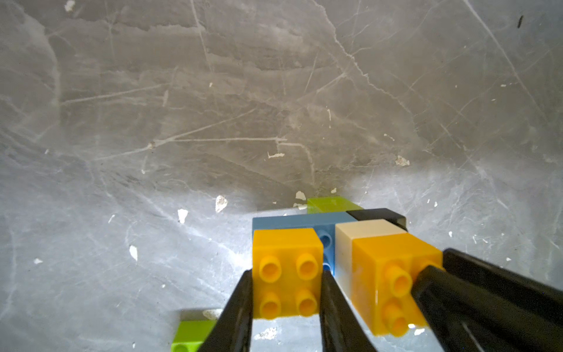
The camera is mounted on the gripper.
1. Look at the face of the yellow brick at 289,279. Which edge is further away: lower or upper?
The lower edge
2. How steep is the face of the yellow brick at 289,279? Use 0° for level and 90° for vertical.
7°
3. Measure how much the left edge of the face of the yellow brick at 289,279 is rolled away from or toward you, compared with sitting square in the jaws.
4° toward me
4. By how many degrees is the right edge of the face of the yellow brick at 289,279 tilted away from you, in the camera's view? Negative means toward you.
6
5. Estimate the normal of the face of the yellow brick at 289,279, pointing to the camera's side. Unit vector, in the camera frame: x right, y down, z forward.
[0.06, 0.08, -1.00]
